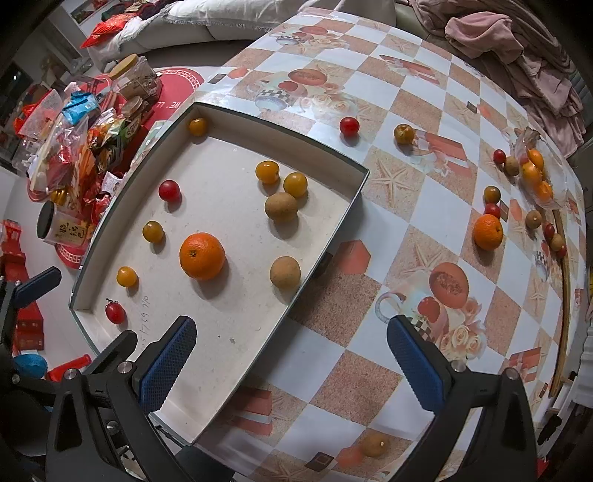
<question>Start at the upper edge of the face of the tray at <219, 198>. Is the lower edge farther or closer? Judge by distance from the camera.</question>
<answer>closer</answer>
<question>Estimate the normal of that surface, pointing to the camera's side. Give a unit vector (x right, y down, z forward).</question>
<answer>x=-0.04, y=-0.24, z=-0.97</answer>
